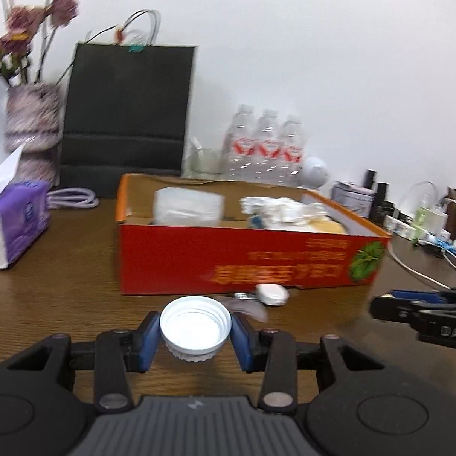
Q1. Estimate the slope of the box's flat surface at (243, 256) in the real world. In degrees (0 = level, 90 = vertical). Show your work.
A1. Normal (right, down, forward): x=0.31, y=0.41, z=-0.86
Up: x=0.16, y=-0.93, z=-0.34
Result: 88 deg

